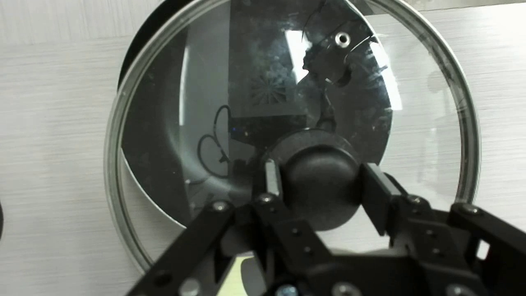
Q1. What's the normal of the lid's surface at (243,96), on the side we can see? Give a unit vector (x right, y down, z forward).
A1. [0.00, 0.18, -0.98]

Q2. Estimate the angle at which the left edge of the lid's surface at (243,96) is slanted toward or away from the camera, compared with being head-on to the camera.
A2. 4 deg away from the camera.

